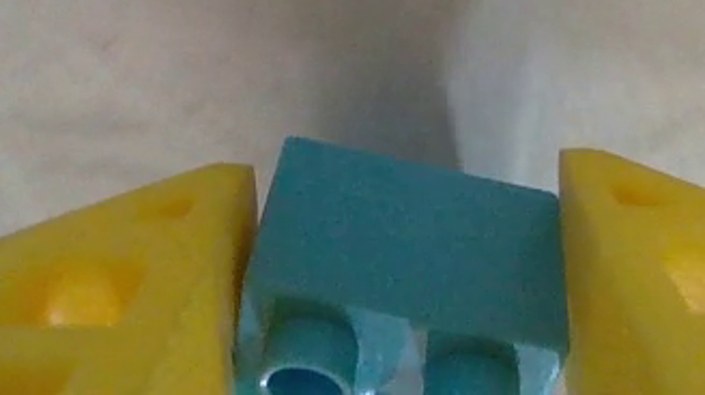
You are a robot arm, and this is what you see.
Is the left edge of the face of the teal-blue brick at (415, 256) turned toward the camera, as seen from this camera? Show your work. Normal (right, down, forward): [0.11, -0.46, -0.88]
Result: Yes.
